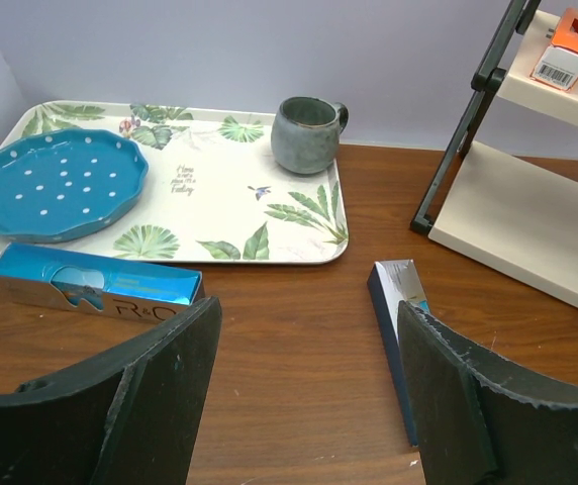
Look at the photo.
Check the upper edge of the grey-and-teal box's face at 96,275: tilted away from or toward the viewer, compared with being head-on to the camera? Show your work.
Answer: Normal (right, down, forward): (0.05, -0.61, -0.79)
Result: Away.
